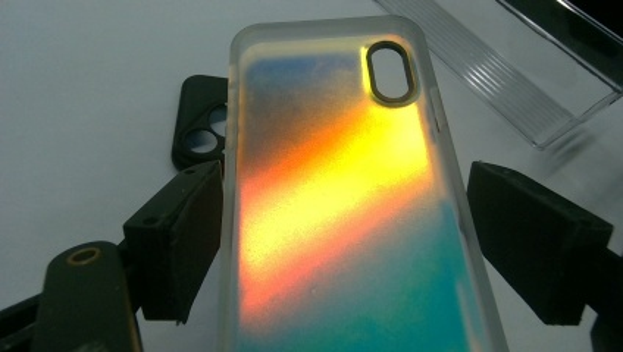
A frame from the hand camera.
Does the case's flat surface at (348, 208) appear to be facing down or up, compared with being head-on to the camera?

Up

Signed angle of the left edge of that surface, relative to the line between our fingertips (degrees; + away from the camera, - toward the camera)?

1

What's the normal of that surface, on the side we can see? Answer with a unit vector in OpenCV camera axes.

x=-0.02, y=-0.42, z=-0.91

